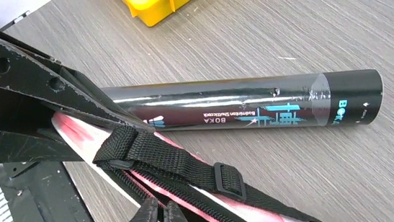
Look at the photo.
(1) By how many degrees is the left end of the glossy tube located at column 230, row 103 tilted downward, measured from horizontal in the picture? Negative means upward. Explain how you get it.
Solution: Ends: left column 105, row 108; right column 382, row 98
Result: 2
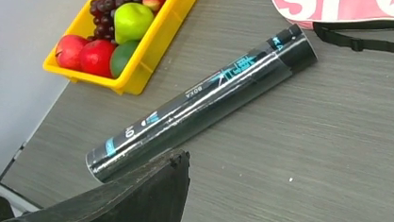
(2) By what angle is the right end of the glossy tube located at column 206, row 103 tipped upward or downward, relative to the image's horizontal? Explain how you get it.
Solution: Ends: right column 309, row 42; left column 91, row 172
Result: up by 31 degrees
